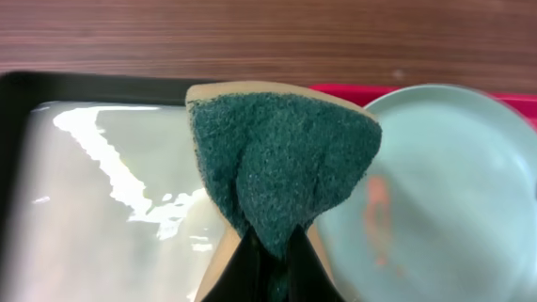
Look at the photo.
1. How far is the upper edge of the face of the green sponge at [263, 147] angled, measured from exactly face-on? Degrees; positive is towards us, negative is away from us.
8
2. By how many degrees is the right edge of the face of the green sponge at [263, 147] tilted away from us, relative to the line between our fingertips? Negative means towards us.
8
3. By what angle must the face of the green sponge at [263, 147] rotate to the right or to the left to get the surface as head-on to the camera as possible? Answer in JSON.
{"turn": "left", "degrees": 6}
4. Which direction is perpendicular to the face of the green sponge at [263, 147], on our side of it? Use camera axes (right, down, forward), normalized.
[0.11, 0.15, -0.98]
